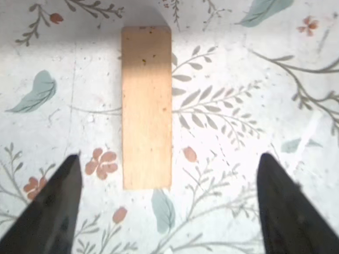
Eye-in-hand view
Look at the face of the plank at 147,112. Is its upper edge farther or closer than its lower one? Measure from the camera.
Closer
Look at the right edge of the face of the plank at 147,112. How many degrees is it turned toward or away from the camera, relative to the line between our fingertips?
4° away
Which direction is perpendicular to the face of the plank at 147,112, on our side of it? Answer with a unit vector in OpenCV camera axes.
(0.08, 0.43, -0.90)
